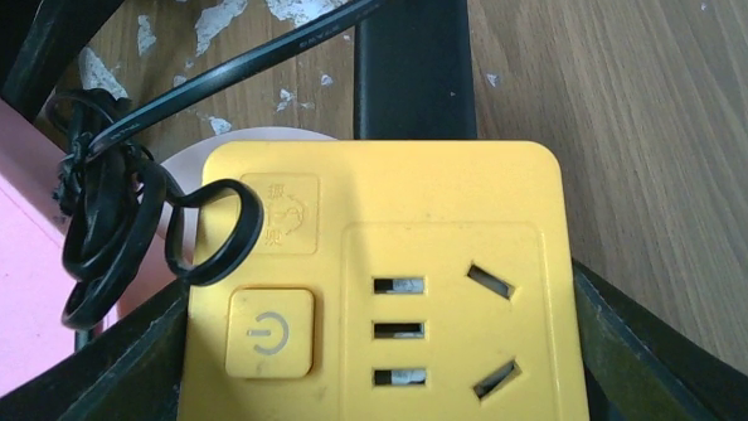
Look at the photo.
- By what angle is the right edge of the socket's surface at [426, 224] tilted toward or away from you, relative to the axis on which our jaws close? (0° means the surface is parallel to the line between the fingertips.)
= 2 deg away from me
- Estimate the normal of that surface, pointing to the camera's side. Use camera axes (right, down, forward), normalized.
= x=0.02, y=-0.12, z=-0.99
